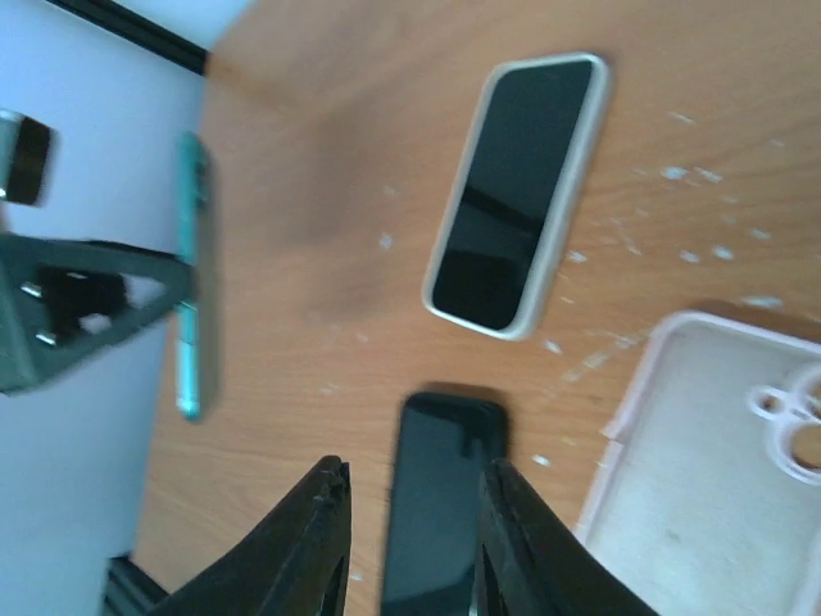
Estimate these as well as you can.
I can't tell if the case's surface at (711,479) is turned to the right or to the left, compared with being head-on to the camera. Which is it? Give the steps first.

Normal (right, down, forward): (-0.71, -0.17, -0.69)
Result: To the left.

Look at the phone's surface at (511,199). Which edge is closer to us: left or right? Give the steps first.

Normal (right, down, forward): (-0.71, -0.17, -0.68)
Result: The right edge.

